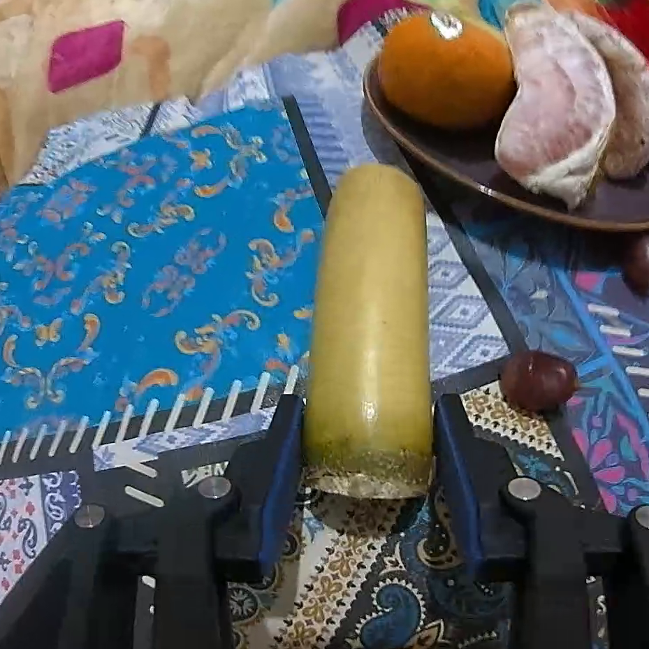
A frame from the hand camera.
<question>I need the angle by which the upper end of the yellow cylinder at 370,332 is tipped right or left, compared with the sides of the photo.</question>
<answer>right by 3 deg</answer>
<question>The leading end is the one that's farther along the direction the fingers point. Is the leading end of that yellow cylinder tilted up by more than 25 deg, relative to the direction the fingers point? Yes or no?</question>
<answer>yes</answer>
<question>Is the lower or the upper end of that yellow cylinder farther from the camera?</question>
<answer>upper</answer>
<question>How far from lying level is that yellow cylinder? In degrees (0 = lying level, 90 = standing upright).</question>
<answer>0 deg</answer>
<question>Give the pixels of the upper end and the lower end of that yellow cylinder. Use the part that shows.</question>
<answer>380,164 and 360,499</answer>
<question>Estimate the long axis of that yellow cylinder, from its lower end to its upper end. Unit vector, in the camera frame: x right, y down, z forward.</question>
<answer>[0.11, -0.88, 0.47]</answer>
